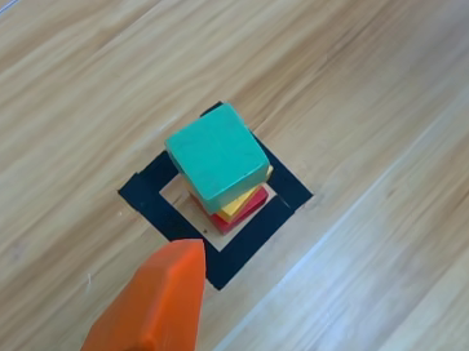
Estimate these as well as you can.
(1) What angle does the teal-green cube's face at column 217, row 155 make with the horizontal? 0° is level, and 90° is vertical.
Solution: 2°
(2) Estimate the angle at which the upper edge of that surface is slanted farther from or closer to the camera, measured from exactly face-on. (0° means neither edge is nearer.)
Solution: 13° farther from the camera
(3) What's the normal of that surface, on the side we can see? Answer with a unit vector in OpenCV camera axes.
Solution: x=0.03, y=-0.19, z=-0.98
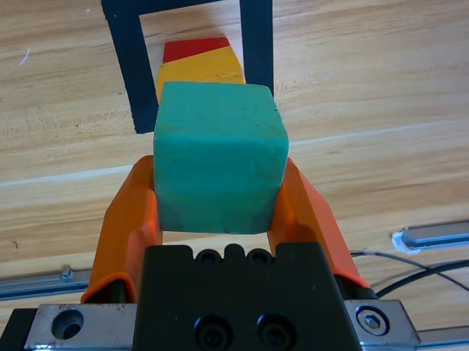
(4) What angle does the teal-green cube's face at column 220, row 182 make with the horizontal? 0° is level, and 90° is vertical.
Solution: 4°
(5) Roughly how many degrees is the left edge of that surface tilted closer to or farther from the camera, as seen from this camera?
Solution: 2° closer to the camera
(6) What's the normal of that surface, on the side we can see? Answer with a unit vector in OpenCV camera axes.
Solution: x=0.07, y=0.62, z=-0.78
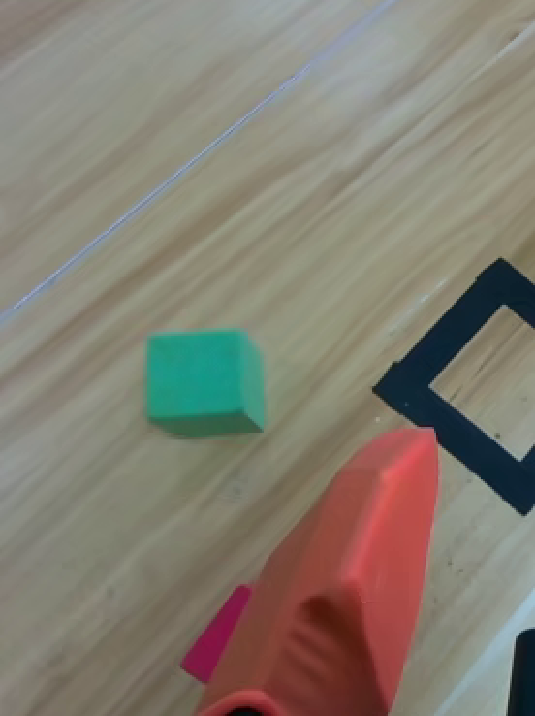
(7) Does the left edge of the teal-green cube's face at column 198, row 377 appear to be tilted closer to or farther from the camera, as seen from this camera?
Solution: farther from the camera
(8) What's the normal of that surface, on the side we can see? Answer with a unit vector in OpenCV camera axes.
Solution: x=-0.22, y=-0.29, z=-0.93
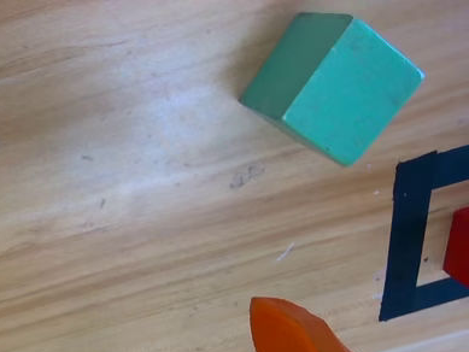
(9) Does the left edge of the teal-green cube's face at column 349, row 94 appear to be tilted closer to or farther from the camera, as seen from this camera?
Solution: closer to the camera
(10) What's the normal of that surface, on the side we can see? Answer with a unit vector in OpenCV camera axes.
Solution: x=0.35, y=0.32, z=-0.88
